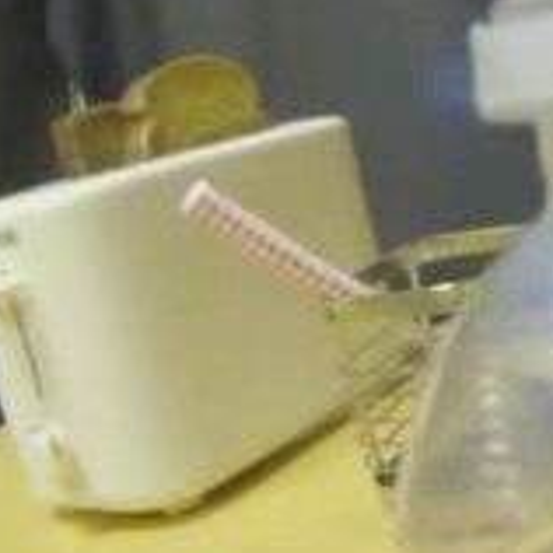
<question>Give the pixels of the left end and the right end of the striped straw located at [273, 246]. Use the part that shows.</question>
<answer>[187, 190] and [360, 300]</answer>
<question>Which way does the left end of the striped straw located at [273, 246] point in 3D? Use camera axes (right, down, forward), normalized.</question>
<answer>(-0.82, -0.54, -0.20)</answer>
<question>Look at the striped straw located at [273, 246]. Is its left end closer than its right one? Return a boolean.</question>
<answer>true</answer>
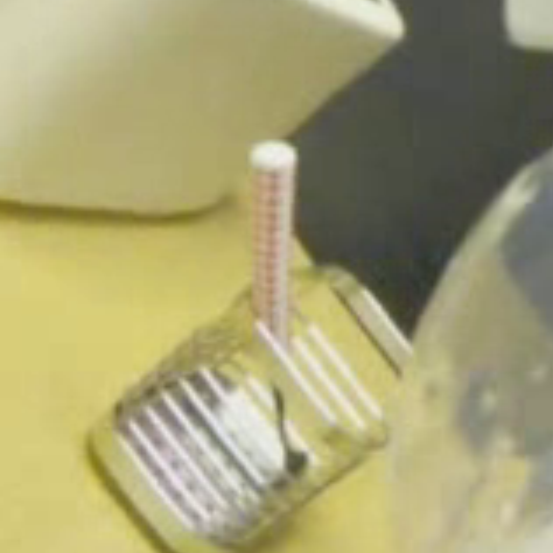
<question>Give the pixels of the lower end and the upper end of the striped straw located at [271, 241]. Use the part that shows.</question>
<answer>[272, 341] and [274, 141]</answer>
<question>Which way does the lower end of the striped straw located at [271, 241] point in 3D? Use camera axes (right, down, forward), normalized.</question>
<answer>(0.00, 0.81, 0.59)</answer>
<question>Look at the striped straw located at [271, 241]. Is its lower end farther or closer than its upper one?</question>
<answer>farther</answer>
